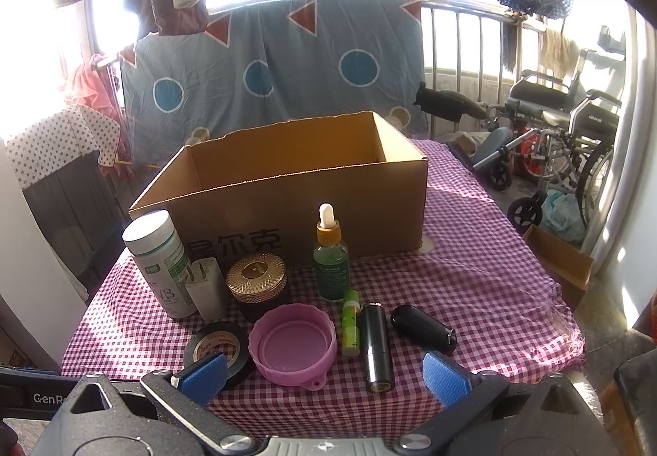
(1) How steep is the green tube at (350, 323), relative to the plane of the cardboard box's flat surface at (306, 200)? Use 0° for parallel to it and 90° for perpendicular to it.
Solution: 80 degrees
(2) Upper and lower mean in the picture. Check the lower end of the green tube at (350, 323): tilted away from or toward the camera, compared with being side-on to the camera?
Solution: toward the camera
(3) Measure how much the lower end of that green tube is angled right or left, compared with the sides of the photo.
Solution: left by 1 degree
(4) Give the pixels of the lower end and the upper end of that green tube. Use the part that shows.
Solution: (349, 357) and (350, 288)
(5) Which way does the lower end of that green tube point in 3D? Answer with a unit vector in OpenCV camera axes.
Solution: [-0.06, 0.56, -0.82]
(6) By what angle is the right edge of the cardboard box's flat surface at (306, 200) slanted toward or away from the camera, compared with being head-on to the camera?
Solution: away from the camera by 3 degrees
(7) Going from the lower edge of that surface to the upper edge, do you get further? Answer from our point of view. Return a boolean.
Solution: false
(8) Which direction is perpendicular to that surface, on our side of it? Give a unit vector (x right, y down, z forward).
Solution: [0.10, 0.56, -0.82]
